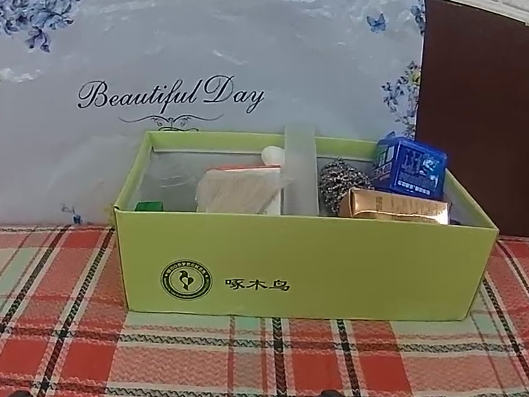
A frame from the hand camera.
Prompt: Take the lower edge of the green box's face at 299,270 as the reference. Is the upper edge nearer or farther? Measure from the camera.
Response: nearer

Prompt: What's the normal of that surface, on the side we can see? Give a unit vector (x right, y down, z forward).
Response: [0.06, 0.47, -0.88]

